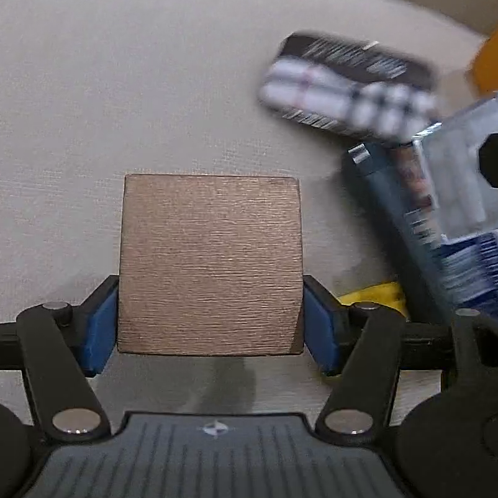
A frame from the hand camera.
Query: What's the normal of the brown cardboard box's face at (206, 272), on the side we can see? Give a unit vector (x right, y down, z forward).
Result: [0.09, -0.15, -0.98]
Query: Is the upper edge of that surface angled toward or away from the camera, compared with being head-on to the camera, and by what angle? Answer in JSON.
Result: {"direction": "away", "degrees": 6}
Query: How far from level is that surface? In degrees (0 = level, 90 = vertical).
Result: 18°
